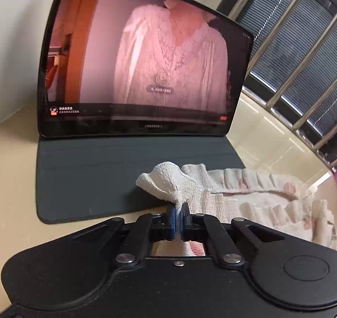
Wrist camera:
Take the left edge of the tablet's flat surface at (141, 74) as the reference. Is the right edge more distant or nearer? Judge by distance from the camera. More distant
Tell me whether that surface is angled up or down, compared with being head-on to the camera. Down
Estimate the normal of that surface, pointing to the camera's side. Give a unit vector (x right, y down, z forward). (0.48, 0.51, -0.71)
